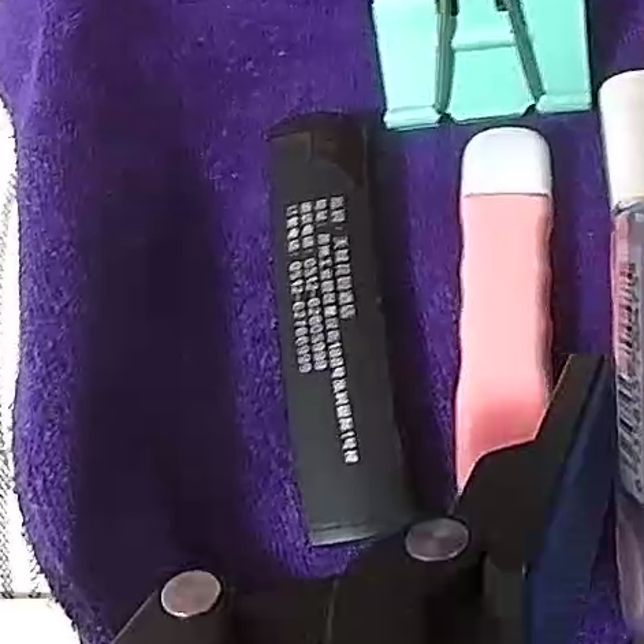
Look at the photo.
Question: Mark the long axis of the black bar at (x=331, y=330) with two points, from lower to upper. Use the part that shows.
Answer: (x=358, y=543) and (x=323, y=115)

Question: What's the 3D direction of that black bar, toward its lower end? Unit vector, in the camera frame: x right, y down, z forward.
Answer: x=0.05, y=0.95, z=-0.31

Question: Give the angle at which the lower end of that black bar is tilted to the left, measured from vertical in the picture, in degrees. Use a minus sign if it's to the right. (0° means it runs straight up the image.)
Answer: -5

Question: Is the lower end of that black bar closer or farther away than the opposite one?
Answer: closer

